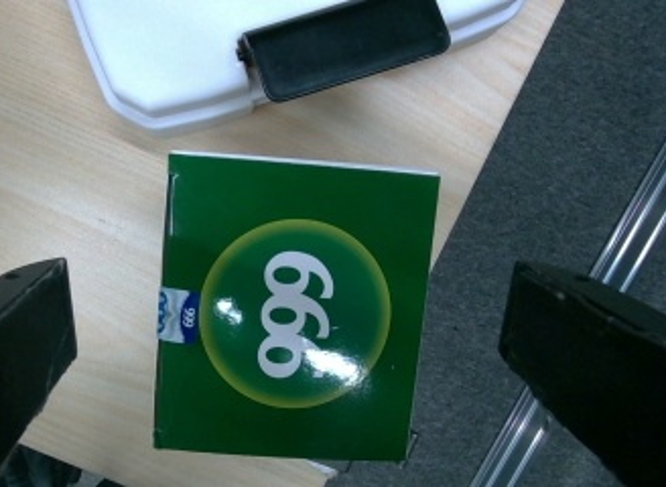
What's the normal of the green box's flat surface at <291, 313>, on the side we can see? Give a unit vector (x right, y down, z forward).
(0.21, 0.11, -0.97)
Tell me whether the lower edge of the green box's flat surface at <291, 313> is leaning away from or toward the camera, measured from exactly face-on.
Away
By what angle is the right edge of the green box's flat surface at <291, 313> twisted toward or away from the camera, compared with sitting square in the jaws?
1° away
